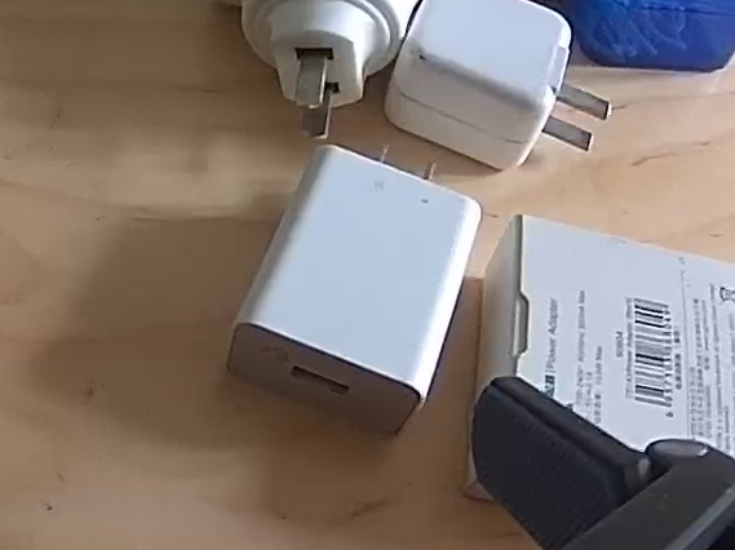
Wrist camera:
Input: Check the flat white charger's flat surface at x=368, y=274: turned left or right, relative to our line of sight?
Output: right
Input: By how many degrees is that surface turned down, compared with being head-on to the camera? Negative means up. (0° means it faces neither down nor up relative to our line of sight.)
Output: -32
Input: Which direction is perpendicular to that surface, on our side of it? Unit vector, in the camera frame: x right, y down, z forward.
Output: x=0.22, y=-0.51, z=-0.83
